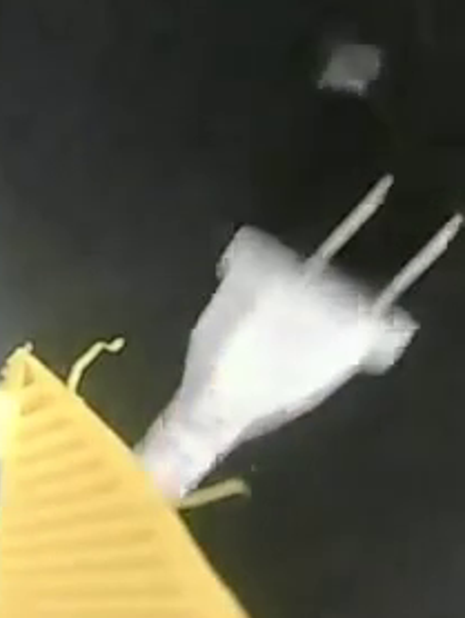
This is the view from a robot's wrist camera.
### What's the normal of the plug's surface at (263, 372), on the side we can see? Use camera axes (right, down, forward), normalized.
x=0.20, y=0.39, z=-0.90

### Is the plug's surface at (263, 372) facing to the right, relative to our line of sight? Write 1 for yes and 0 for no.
1

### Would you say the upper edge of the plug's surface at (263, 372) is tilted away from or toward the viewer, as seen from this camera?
Toward

